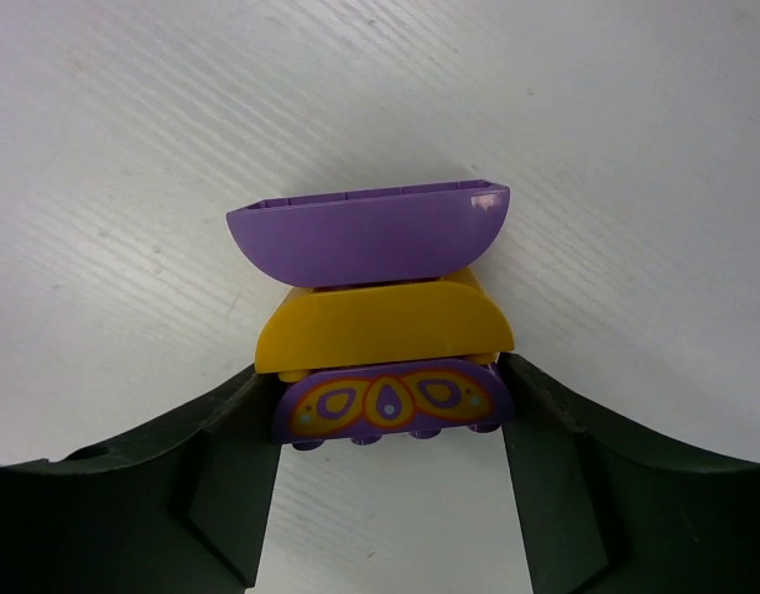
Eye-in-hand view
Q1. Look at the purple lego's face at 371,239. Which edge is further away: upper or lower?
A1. the lower edge

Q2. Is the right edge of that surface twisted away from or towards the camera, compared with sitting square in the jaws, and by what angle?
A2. away from the camera by 2 degrees

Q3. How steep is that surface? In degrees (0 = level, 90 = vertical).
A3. 8 degrees

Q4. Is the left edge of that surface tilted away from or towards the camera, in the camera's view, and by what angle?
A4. away from the camera by 1 degree

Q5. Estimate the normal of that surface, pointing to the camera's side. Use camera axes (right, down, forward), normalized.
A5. (0.01, 0.40, -0.92)

